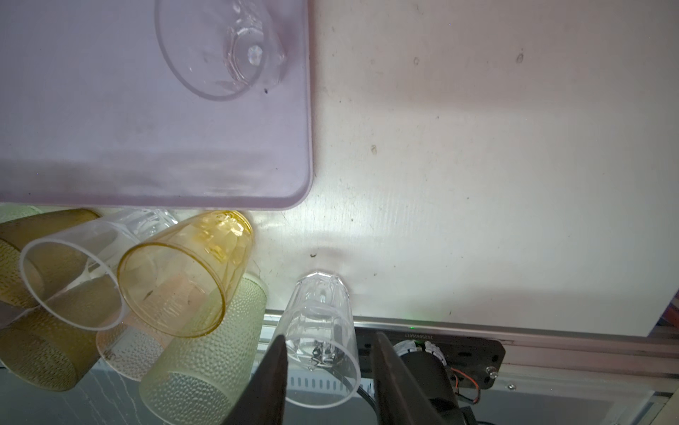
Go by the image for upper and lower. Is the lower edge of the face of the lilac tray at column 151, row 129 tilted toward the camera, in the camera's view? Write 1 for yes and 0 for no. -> 0
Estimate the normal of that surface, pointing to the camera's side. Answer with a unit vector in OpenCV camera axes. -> x=-0.04, y=0.38, z=-0.92
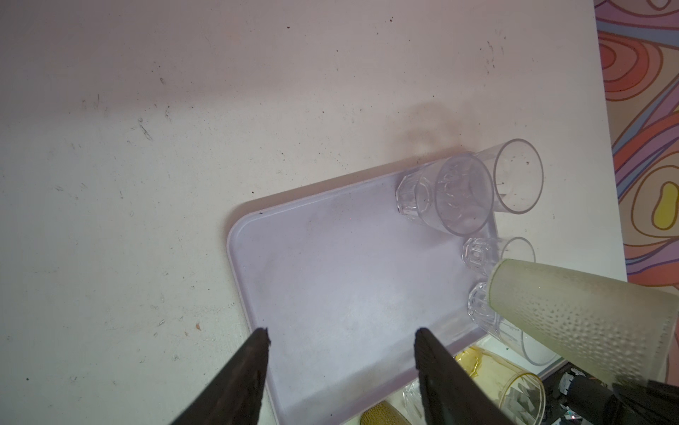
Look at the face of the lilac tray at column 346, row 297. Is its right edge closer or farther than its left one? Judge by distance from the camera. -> farther
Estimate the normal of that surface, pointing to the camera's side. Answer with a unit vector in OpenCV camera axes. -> x=0.32, y=0.03, z=-0.95
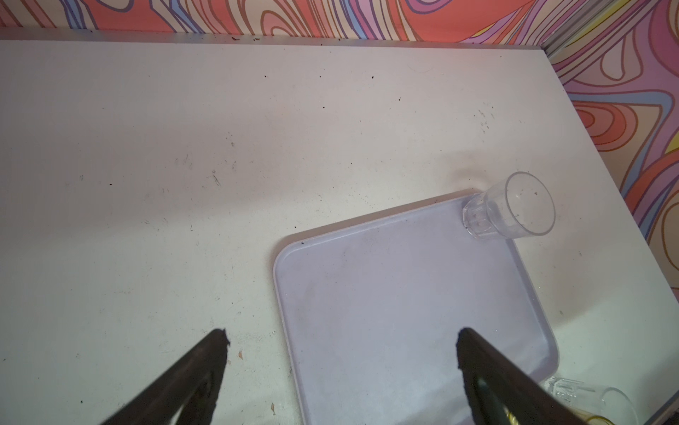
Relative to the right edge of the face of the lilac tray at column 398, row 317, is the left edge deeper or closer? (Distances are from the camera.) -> closer
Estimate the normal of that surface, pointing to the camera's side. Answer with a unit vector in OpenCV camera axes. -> x=0.25, y=-0.27, z=-0.93
